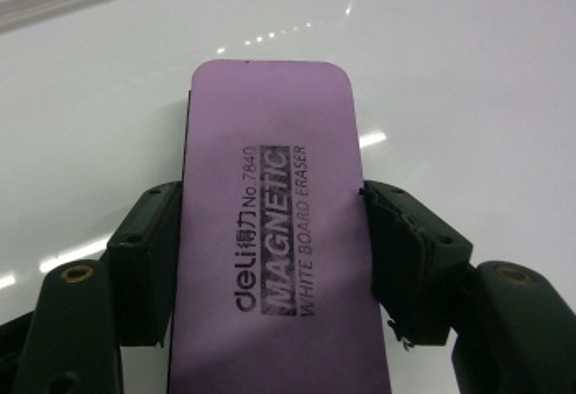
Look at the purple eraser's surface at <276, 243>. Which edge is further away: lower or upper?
The upper edge
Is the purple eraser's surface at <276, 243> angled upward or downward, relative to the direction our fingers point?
Upward
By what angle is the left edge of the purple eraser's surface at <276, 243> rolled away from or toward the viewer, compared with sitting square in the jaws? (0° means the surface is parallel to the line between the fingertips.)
Toward the viewer by 2 degrees
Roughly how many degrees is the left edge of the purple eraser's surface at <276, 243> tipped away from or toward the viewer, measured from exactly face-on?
Toward the viewer by 8 degrees
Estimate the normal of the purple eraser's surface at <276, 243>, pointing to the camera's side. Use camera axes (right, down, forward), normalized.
[0.16, -0.37, -0.92]
